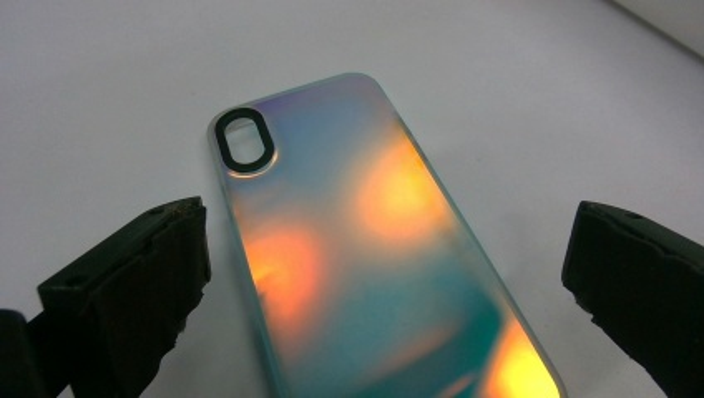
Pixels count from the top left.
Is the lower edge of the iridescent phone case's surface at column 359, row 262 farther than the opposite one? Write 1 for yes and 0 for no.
0
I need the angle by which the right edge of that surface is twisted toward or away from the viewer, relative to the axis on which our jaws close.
away by 2 degrees
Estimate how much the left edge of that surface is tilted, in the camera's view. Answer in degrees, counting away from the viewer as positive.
-3
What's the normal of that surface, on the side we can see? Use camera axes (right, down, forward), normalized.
x=0.03, y=-0.47, z=-0.88
